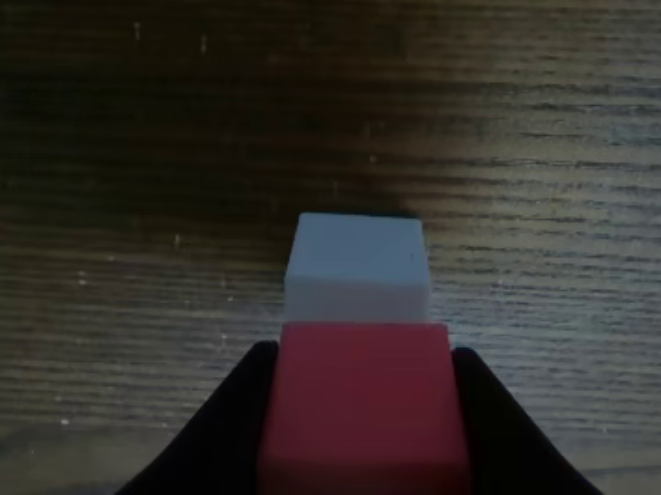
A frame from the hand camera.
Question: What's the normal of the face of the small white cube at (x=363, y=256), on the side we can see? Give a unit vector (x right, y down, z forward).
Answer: (0.04, -0.85, -0.52)

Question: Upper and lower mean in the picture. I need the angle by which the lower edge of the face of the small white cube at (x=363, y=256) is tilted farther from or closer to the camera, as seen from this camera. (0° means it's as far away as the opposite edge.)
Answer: 58° closer to the camera

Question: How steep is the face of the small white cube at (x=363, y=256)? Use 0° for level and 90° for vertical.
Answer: 86°

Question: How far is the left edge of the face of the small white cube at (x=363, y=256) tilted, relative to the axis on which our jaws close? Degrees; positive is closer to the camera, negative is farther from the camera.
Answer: 4

